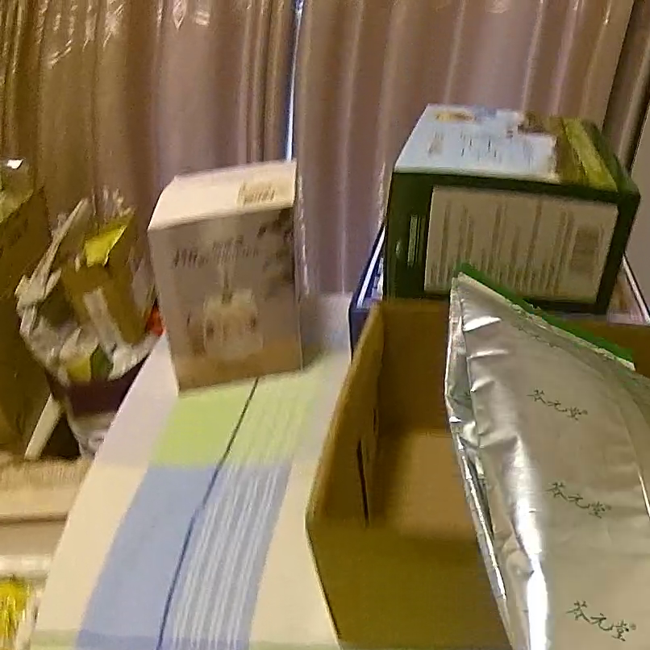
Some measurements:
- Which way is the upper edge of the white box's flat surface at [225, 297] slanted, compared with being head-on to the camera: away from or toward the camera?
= toward the camera
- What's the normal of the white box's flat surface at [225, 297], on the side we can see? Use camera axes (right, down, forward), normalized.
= [0.07, 0.51, -0.86]
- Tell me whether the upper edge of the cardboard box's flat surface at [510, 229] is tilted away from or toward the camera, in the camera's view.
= toward the camera
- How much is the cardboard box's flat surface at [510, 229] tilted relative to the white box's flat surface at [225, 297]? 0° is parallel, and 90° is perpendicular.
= 15 degrees
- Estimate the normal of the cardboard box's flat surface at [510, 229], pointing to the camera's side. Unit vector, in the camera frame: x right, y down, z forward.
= [-0.19, 0.51, -0.84]
